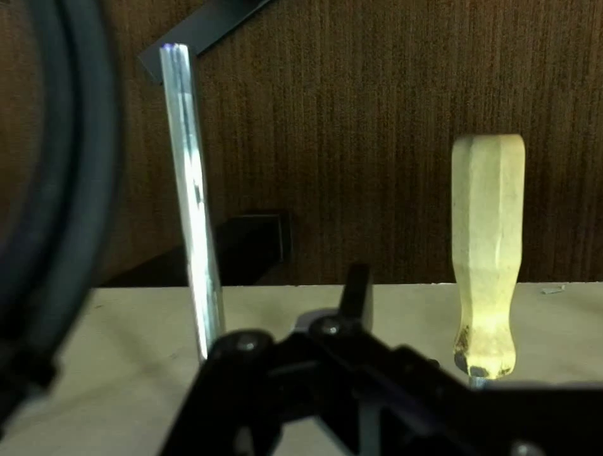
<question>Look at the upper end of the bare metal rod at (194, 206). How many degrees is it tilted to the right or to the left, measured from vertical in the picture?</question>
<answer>Left by 8°</answer>
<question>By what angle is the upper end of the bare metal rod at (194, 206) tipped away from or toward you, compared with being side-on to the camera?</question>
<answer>Toward by 11°</answer>
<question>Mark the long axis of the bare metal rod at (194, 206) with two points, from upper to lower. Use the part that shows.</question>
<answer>(172, 43) and (215, 359)</answer>
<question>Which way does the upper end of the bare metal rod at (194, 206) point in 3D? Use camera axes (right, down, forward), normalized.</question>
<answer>(-0.07, -0.97, -0.23)</answer>
